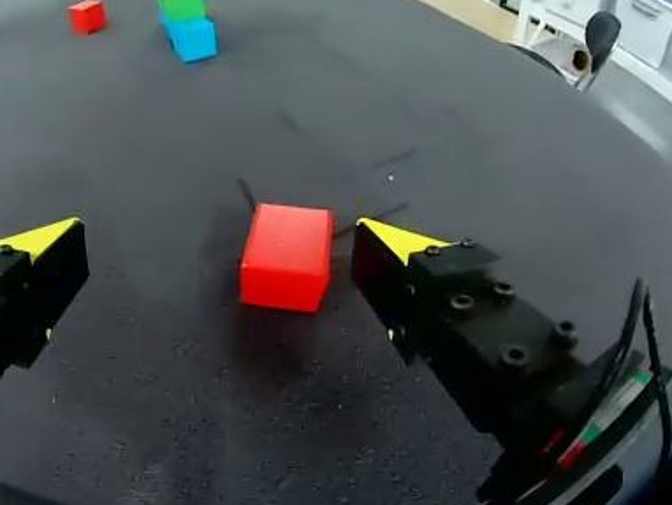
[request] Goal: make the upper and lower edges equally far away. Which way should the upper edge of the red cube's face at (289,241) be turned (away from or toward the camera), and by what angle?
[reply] turn it 32 degrees toward the camera
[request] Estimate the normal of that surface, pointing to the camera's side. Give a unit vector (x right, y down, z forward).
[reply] x=0.17, y=-0.51, z=-0.84
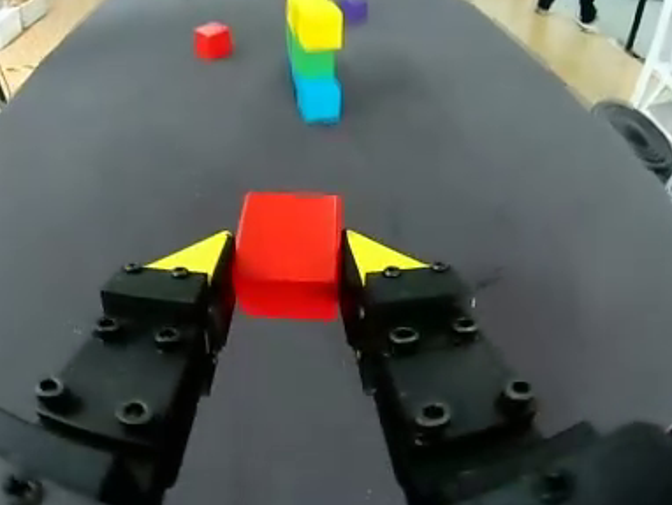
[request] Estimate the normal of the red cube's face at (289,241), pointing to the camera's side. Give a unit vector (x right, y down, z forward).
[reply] x=0.12, y=-0.58, z=-0.81
